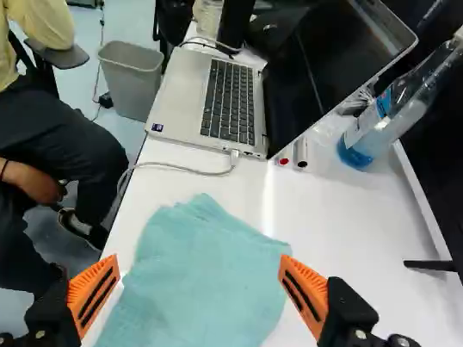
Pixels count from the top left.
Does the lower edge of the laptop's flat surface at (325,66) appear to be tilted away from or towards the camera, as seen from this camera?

Towards

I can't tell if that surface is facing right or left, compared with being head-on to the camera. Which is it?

Left

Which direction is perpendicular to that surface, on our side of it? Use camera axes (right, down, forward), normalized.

x=-0.81, y=-0.40, z=-0.44

